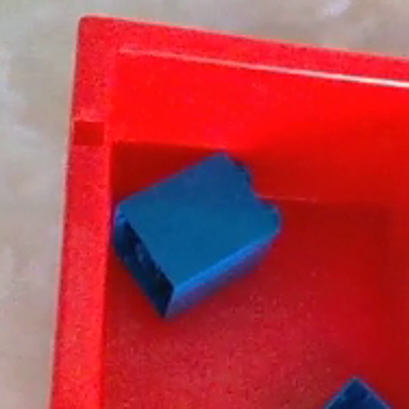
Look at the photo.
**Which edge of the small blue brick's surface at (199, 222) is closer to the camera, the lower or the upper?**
The lower edge.

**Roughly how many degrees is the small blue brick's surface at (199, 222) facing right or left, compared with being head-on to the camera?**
Right by 8°.

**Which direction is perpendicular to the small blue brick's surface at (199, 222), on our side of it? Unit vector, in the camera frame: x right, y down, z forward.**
(0.13, -0.41, -0.90)

